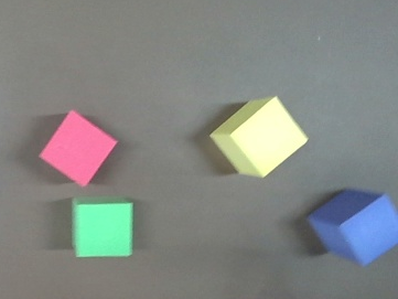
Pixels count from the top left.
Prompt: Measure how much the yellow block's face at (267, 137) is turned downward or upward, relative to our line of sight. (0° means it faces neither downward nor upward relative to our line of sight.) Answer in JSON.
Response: {"direction": "down", "degrees": 1}

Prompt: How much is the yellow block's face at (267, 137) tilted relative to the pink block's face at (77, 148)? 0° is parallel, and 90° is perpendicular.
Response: 1 degree.

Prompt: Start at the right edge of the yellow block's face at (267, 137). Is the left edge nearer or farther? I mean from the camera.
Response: Nearer.

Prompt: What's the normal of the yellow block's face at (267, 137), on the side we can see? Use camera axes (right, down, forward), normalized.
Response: (0.35, 0.04, -0.94)

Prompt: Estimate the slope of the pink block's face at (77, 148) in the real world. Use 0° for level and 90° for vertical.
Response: 0 degrees.

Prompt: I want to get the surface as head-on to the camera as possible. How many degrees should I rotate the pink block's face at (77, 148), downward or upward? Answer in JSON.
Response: {"turn": "up", "degrees": 1}

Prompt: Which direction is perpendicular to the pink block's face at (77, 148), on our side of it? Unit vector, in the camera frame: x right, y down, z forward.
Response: (0.34, 0.04, -0.94)

